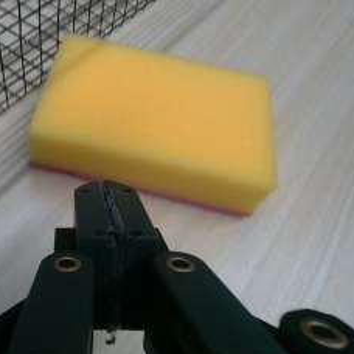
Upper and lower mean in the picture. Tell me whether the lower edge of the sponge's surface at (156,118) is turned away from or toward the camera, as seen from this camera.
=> toward
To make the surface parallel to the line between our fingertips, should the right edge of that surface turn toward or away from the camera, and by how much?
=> turn it 3° toward the camera
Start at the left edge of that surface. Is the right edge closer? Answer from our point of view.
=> no
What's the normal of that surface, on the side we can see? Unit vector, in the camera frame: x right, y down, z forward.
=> (0.32, -0.49, -0.81)
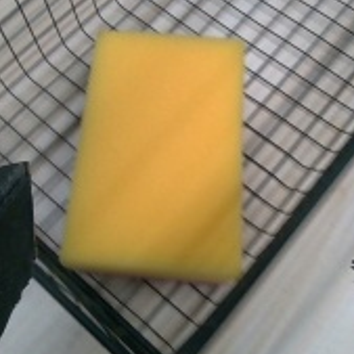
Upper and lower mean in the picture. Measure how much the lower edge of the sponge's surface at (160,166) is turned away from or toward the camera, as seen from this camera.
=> 20° toward
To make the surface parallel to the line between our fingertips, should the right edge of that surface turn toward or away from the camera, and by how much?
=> turn it 1° away from the camera
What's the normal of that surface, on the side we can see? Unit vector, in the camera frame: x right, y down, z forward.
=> (0.02, -0.33, -0.95)
